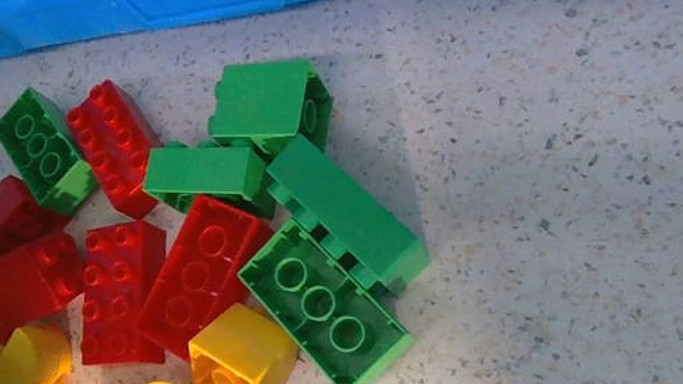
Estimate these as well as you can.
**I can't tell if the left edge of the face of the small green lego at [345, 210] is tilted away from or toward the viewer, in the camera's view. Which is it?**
Away.

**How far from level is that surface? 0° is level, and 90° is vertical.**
1 degree.

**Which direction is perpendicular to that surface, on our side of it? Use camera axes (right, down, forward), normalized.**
[-0.27, -0.36, -0.89]

